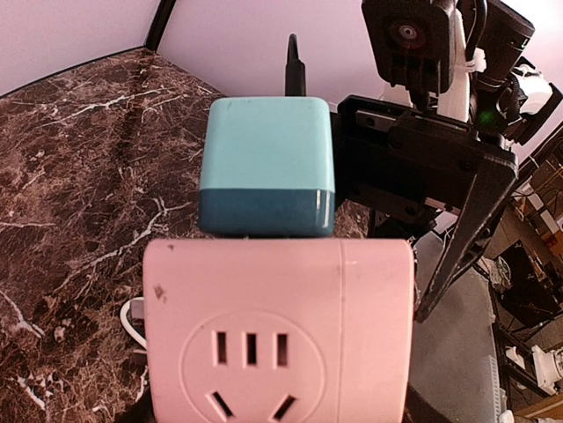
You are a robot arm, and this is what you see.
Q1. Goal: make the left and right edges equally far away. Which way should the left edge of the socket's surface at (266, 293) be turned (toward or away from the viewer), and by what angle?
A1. Turn it toward the viewer by 3°.

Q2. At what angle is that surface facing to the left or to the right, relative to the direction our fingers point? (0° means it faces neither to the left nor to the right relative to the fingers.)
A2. Left by 1°.

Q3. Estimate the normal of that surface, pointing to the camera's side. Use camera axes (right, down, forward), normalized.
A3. x=-0.01, y=-0.12, z=-0.99

